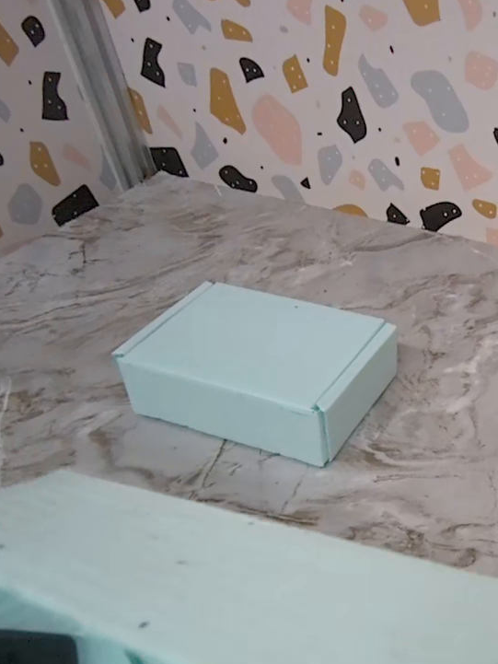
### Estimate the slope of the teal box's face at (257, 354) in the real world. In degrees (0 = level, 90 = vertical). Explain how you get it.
Normal (right, down, forward): x=-0.22, y=-0.83, z=-0.51
Up: x=-0.21, y=-0.85, z=-0.49
Result: 2 degrees

